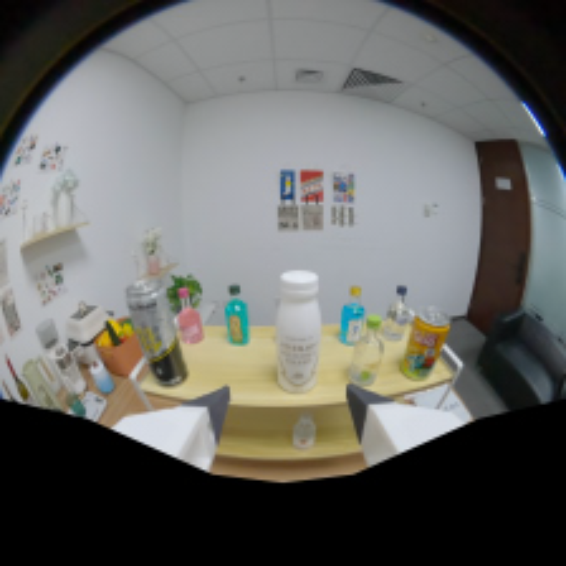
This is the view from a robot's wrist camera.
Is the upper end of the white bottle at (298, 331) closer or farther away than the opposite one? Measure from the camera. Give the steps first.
Ends: upper (300, 271); lower (295, 390)
Axis, lower to upper (right, down, forward): [0.01, -0.97, -0.24]
Result: Closer
